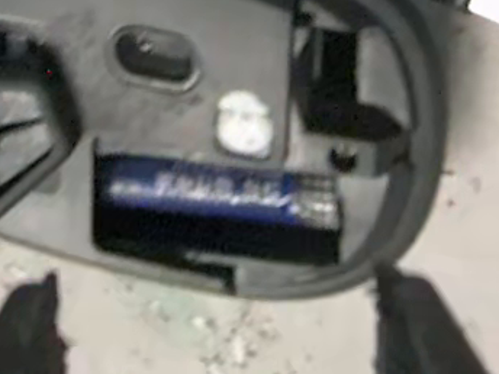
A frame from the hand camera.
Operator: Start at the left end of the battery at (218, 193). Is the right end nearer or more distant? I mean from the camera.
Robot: Nearer.
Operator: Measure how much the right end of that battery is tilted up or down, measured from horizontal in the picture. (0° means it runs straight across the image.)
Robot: Down by 6°.
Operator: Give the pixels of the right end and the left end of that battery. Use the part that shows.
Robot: (342, 207) and (96, 180)
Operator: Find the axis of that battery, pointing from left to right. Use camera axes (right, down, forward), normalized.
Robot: (0.99, 0.08, -0.14)
